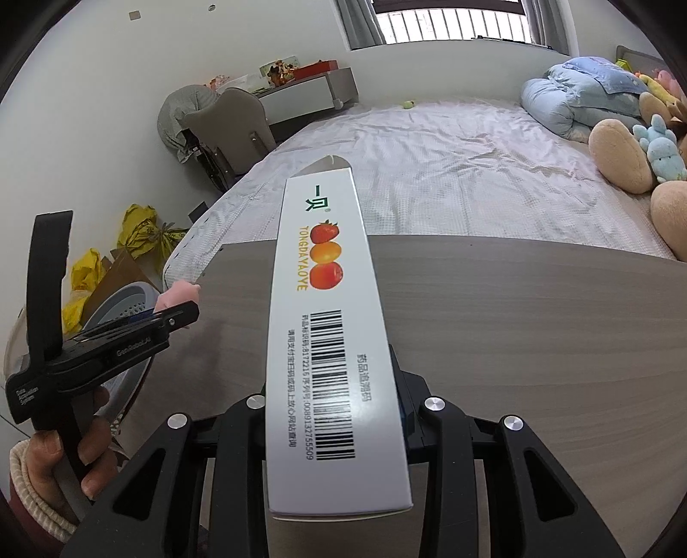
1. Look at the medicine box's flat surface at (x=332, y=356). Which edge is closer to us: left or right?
the right edge
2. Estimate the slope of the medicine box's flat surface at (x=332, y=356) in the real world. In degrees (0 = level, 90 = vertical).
11 deg
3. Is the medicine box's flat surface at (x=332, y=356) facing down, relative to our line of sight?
no
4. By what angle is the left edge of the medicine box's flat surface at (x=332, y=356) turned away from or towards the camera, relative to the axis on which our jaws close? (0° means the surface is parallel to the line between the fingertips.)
away from the camera by 6 deg
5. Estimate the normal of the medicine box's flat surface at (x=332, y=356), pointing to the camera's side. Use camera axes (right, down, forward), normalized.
(-0.10, -0.61, -0.78)
